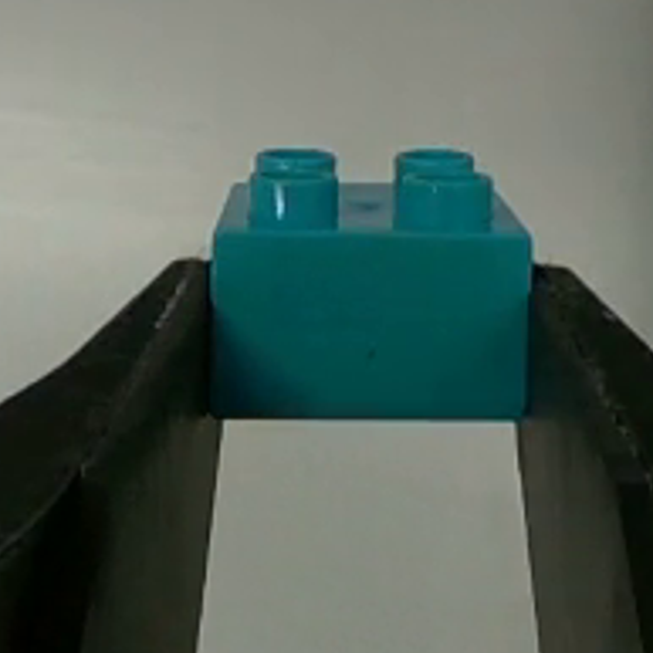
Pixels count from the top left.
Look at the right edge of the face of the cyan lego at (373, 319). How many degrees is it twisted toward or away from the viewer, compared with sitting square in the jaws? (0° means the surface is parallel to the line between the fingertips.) 2° away
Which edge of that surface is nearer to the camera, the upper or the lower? upper
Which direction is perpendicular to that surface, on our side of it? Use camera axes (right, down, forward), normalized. [-0.01, 0.22, -0.98]
